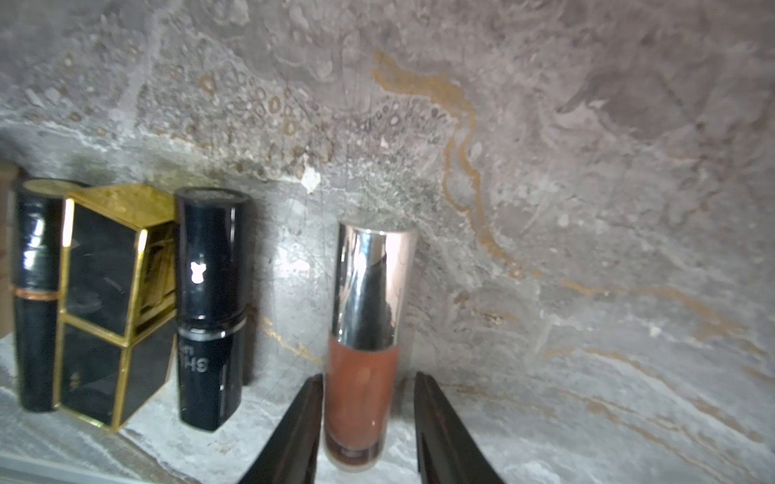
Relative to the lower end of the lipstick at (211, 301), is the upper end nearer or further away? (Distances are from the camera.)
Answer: Nearer.
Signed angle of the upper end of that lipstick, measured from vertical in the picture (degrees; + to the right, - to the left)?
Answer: 3
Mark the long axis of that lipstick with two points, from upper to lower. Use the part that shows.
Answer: (217, 188) and (205, 432)
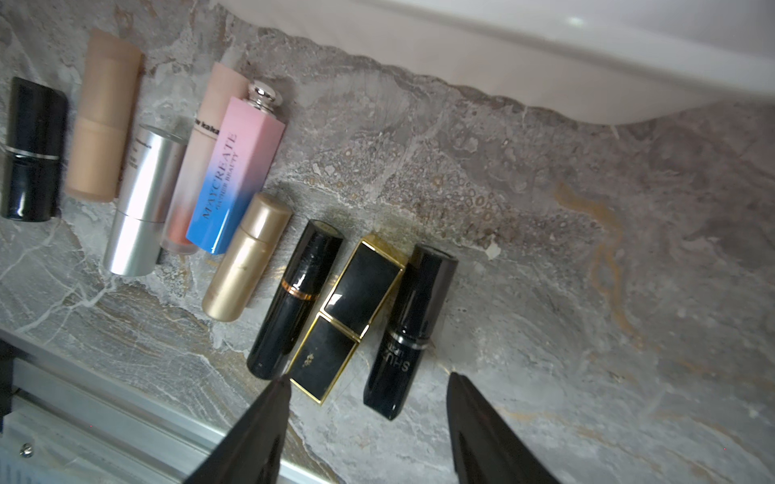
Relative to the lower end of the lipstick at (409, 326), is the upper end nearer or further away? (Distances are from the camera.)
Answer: Nearer.
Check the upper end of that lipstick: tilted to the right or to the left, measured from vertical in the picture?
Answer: To the right.
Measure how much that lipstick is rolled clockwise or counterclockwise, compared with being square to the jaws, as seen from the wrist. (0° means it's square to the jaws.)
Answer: 20 degrees clockwise.
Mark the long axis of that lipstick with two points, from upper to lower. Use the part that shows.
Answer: (437, 249) and (377, 412)
